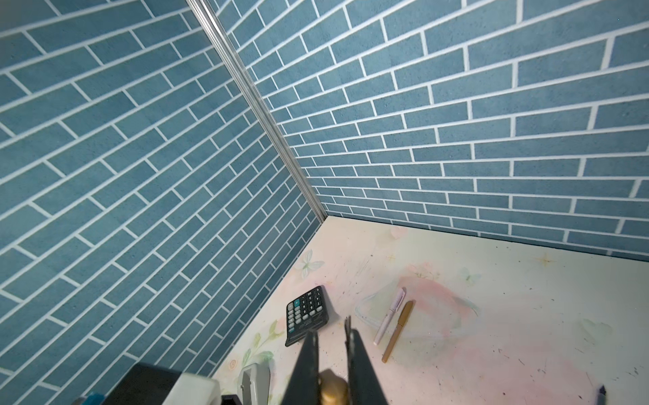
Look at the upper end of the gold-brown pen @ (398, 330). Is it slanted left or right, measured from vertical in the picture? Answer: Right.
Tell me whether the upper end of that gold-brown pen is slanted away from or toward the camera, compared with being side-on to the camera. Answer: Away.
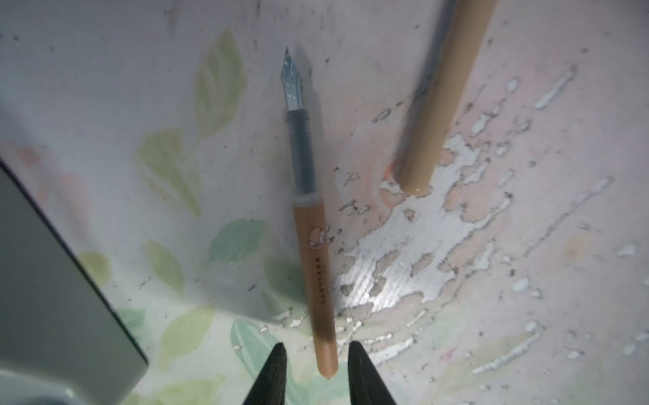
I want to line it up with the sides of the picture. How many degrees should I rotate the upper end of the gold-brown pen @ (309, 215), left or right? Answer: Turn it 7° right.
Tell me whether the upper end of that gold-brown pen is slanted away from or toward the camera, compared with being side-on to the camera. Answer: Toward.
